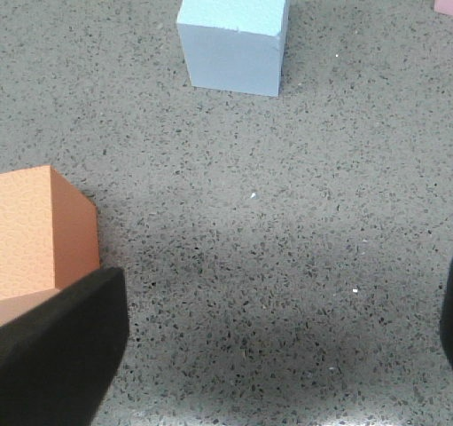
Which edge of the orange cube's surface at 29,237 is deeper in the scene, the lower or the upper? Upper
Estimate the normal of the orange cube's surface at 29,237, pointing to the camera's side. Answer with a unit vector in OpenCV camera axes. (-0.05, -0.32, -0.95)
